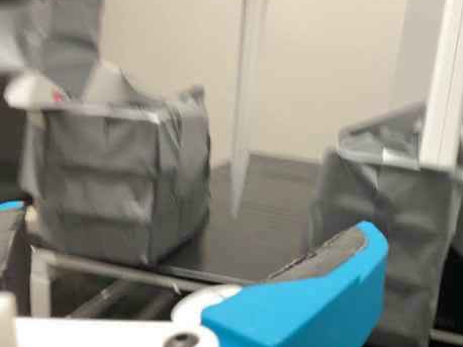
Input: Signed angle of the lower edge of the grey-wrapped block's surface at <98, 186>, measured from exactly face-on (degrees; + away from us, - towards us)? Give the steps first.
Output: Normal (right, down, forward): x=-0.35, y=0.13, z=-0.93
Result: 11
